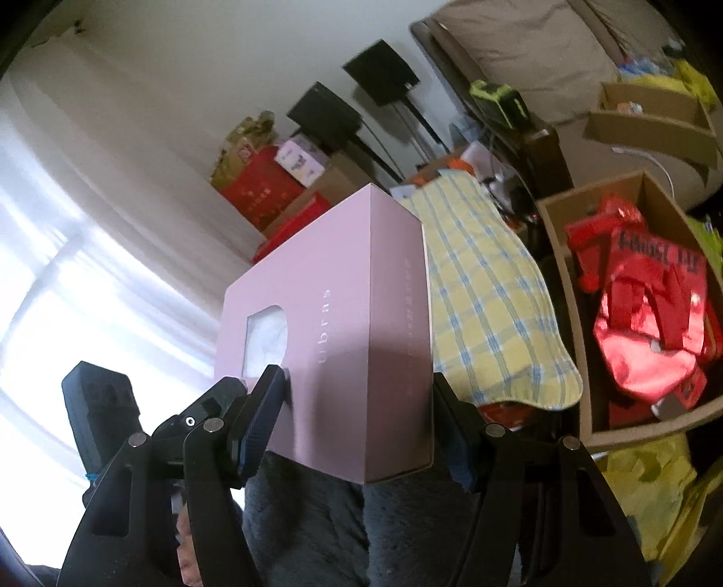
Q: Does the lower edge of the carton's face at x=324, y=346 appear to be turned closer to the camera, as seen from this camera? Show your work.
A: Normal (right, down, forward): x=-0.71, y=-0.26, z=-0.66
Result: Yes
